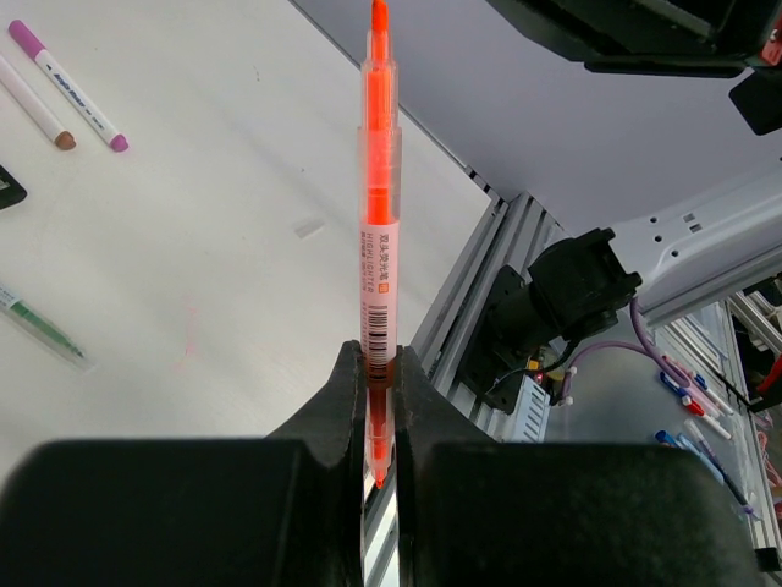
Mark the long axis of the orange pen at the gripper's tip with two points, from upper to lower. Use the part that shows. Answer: <383, 0> and <378, 486>
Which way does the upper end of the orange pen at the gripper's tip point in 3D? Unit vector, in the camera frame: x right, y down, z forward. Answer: x=0.02, y=-0.92, z=-0.40
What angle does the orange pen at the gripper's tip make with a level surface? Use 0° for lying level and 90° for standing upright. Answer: 46°
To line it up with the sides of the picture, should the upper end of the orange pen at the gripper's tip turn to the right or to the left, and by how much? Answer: turn it 1° left
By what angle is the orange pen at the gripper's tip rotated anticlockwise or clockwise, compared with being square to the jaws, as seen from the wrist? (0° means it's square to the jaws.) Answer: 0°
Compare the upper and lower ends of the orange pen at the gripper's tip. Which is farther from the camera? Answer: lower
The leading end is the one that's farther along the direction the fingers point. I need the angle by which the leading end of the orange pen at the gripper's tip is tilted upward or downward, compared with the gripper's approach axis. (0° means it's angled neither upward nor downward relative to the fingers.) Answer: 64° up
